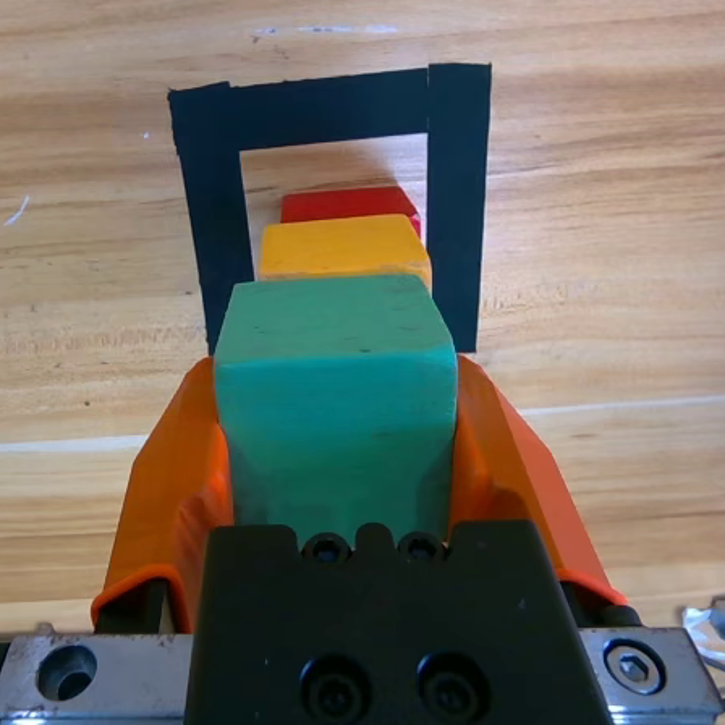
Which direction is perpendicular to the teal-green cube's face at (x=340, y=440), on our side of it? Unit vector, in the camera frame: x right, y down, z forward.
(0.08, 0.44, -0.90)

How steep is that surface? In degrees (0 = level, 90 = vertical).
3°

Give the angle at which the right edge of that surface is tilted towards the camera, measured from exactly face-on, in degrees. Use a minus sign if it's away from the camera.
-3

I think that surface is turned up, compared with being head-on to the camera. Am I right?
no

